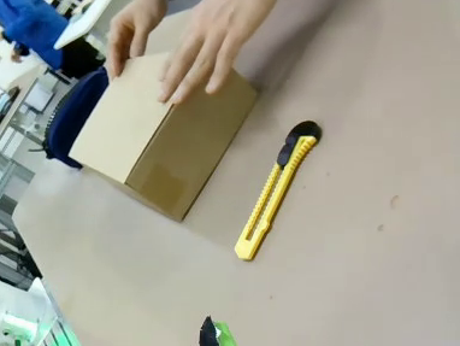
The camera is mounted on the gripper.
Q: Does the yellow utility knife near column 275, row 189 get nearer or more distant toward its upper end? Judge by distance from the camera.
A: More distant
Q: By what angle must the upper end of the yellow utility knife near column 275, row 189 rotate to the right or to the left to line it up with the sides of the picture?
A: Turn it left by 25 degrees
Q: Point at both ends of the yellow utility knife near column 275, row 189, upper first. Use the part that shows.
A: column 307, row 118 and column 240, row 258
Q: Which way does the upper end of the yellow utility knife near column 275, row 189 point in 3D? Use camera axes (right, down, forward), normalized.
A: [0.45, -0.87, 0.22]
